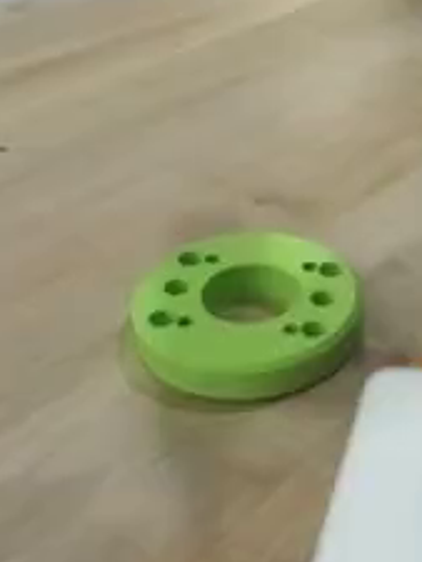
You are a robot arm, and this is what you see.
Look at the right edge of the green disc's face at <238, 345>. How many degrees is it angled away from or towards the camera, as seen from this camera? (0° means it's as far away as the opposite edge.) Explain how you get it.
Normal (right, down, forward): (-0.11, -0.77, -0.63)
Result: Towards by 8 degrees
